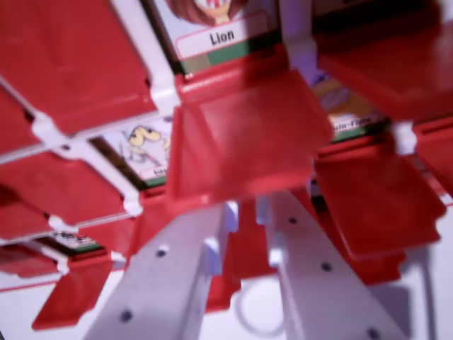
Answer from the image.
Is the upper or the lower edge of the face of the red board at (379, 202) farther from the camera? The upper edge.
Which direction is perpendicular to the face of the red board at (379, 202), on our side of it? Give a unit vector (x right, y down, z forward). x=-0.25, y=-0.63, z=-0.74
